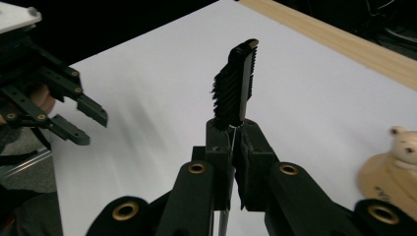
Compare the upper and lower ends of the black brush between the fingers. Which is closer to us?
upper

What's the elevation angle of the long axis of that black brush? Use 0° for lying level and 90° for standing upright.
57°

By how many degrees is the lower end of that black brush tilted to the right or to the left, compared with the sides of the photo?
left by 14°

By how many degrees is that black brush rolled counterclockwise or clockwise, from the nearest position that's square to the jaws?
CW by 10°

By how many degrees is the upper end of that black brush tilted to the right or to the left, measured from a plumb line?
right by 21°

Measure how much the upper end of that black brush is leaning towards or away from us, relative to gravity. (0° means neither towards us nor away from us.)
away by 28°

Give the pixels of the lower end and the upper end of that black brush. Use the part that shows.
(224, 131) and (246, 37)

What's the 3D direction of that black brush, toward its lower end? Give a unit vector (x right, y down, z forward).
[-0.18, 0.89, 0.42]

